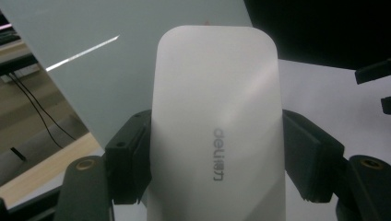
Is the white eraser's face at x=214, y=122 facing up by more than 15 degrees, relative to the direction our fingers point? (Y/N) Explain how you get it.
Normal (right, down, forward): x=0.03, y=-0.17, z=-0.99
Fingers: x=0.00, y=-0.30, z=0.95
Result: Y
